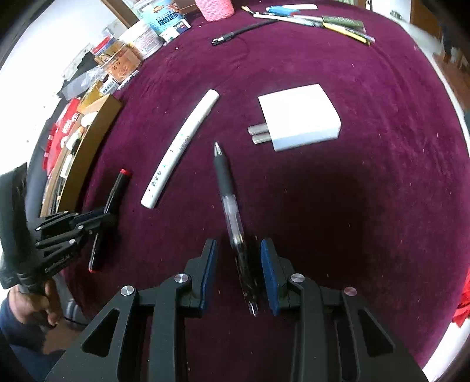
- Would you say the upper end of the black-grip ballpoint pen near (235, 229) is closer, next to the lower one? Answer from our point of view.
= No.
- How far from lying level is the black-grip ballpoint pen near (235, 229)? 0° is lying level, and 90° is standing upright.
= 1 degree.
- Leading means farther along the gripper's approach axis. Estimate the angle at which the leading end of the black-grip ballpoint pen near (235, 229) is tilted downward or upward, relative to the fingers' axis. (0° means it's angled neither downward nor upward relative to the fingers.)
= 57 degrees upward.
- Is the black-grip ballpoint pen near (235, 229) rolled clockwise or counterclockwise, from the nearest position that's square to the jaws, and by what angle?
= 15 degrees counterclockwise.
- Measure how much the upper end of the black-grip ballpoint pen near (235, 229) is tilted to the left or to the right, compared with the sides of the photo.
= 13 degrees to the left.
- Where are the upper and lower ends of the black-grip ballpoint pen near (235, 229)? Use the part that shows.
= (216, 141) and (255, 316)
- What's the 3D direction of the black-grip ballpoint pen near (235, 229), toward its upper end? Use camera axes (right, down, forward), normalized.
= [-0.21, -0.91, 0.35]
